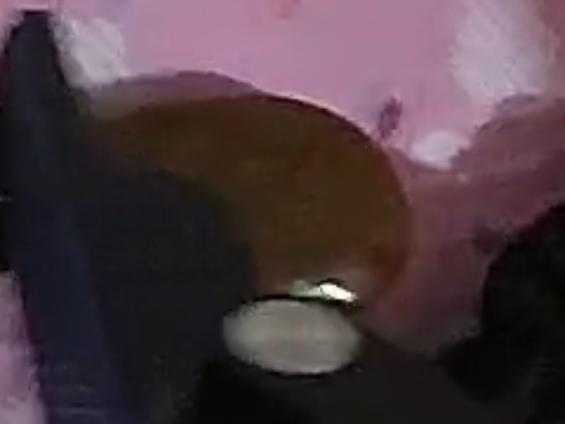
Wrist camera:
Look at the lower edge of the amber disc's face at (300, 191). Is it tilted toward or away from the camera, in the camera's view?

toward the camera

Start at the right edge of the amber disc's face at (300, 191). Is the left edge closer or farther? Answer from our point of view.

closer

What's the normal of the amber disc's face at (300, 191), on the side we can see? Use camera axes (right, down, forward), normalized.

(0.46, -0.18, -0.87)

